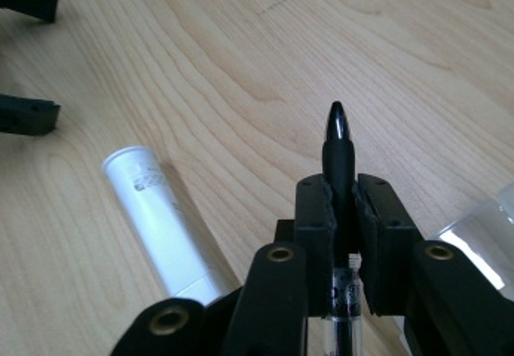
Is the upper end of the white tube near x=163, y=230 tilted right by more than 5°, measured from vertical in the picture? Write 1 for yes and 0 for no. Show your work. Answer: Ends: upper x=122, y=149; lower x=203, y=308
Result: 0
